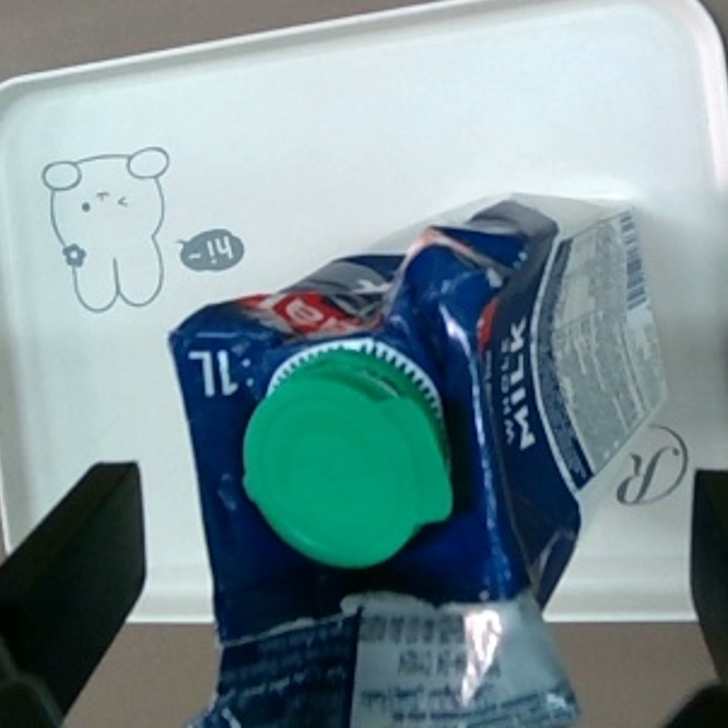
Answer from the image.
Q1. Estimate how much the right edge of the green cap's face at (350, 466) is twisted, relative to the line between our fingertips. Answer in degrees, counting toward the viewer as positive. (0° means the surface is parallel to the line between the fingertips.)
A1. 18

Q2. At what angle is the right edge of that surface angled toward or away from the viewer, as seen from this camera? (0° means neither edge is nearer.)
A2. toward by 27 degrees

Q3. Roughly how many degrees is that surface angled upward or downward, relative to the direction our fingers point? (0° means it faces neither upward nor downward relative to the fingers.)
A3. up by 5 degrees

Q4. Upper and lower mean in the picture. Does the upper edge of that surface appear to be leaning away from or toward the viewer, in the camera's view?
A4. toward

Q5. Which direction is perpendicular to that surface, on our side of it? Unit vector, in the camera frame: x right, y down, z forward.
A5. (-0.42, 0.24, -0.87)

